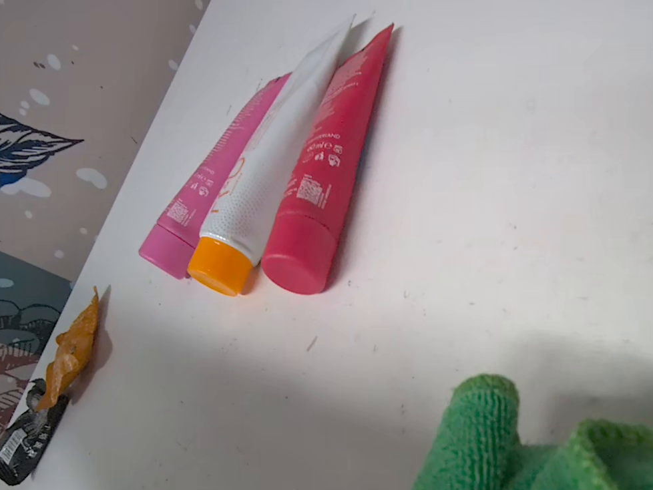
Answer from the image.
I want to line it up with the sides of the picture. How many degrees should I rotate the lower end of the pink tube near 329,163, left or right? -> turn it right by 20 degrees
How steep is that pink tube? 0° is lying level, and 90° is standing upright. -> 7 degrees
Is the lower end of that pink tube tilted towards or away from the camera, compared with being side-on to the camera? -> towards
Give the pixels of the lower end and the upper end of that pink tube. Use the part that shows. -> 285,288 and 382,17
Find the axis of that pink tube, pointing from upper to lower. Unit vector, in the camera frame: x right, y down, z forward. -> x=-0.34, y=0.83, z=-0.43
